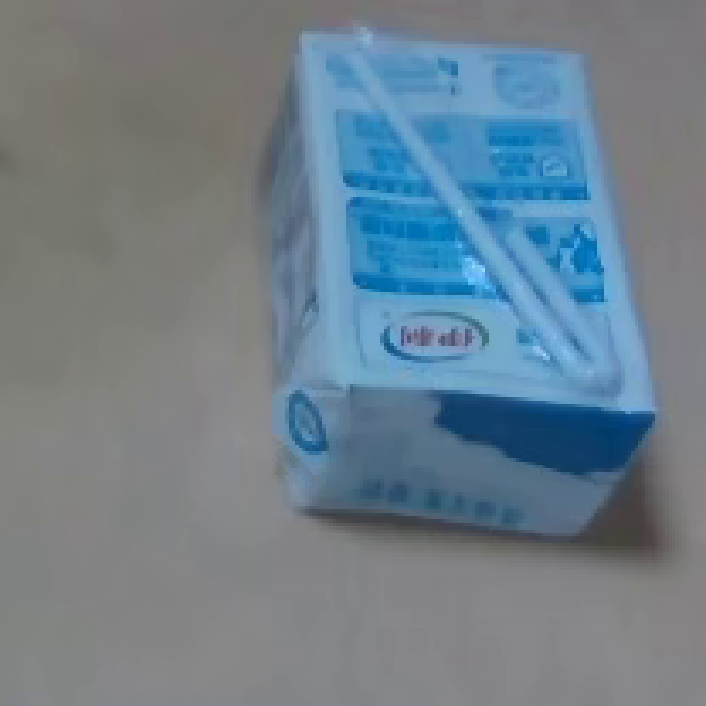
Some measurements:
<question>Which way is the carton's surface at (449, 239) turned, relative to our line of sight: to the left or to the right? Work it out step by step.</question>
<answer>Normal (right, down, forward): (0.25, -0.64, -0.73)
Result: Right.</answer>
